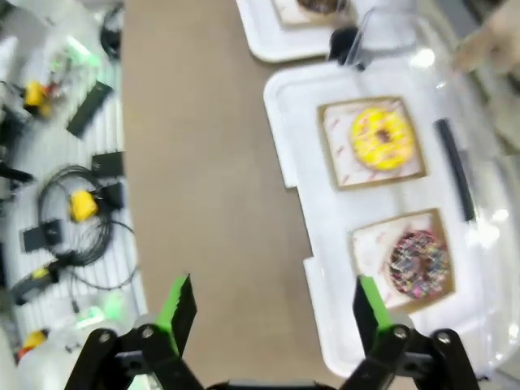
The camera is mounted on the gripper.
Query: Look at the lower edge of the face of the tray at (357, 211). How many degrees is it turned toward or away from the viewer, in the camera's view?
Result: toward by 7 deg
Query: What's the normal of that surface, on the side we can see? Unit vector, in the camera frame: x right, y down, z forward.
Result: (-0.06, -0.17, -0.98)
